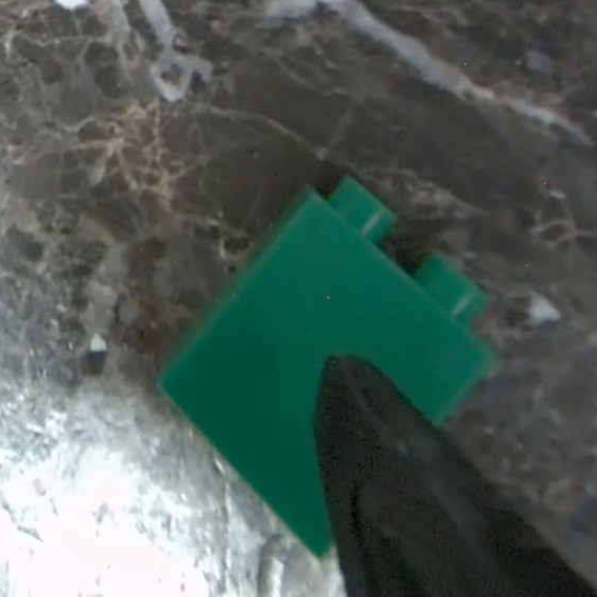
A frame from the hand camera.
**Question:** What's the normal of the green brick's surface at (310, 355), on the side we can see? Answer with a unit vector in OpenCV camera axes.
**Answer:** [0.05, 0.23, -0.97]

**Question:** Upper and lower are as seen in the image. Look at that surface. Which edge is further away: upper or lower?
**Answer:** the lower edge

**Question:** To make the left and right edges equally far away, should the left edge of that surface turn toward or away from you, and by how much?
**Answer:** turn it 3 degrees away from me

